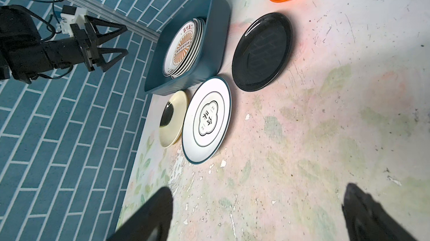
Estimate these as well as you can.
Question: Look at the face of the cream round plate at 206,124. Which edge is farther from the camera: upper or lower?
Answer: Upper

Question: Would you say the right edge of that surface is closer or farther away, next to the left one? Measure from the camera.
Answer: Closer

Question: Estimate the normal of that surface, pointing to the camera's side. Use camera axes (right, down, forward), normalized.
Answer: x=-0.79, y=-0.23, z=-0.57

